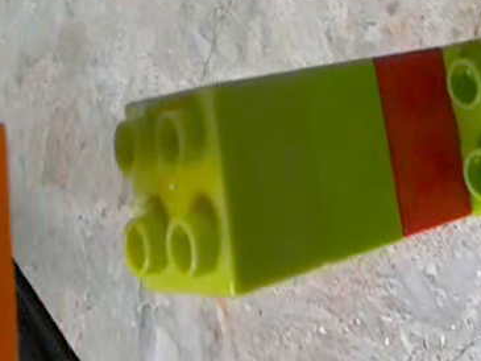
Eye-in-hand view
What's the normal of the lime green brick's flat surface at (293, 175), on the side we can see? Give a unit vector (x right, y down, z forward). x=0.47, y=-0.02, z=-0.88
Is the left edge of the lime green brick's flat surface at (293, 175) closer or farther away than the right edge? Closer.
